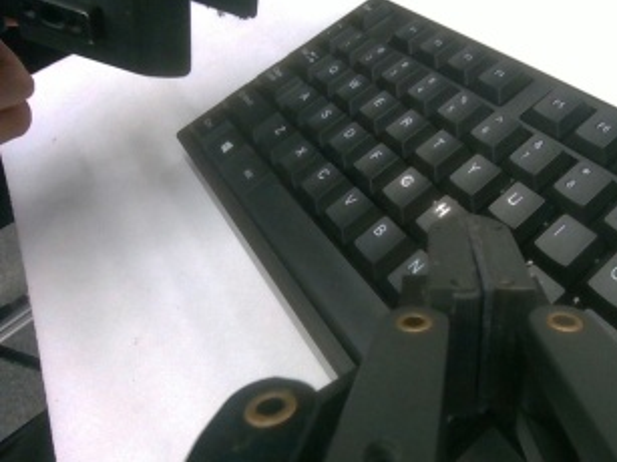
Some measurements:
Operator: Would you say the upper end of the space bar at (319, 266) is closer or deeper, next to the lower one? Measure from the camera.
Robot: deeper
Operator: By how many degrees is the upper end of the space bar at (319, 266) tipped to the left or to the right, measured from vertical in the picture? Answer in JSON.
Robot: {"direction": "left", "degrees": 37}
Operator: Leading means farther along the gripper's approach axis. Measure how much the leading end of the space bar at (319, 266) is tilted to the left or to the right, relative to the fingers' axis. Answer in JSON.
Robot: {"direction": "left", "degrees": 41}
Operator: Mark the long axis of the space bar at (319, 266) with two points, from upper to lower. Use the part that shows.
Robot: (258, 186) and (378, 344)
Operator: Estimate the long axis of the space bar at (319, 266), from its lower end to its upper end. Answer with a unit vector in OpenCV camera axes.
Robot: (-0.44, -0.58, 0.69)
